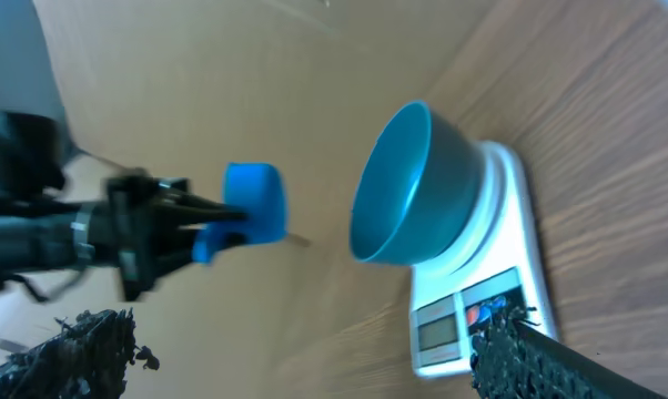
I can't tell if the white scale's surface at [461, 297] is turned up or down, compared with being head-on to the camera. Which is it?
up
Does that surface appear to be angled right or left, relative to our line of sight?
left
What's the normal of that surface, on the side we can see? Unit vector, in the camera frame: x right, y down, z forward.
(-0.92, -0.26, -0.30)
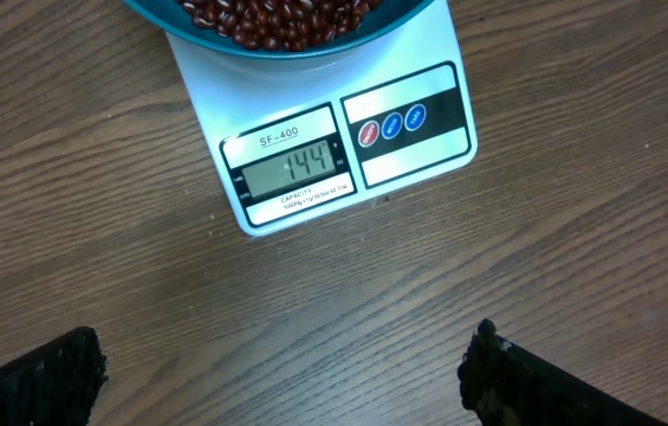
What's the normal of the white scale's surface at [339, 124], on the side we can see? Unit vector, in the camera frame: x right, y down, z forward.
(0.17, 0.24, -0.95)
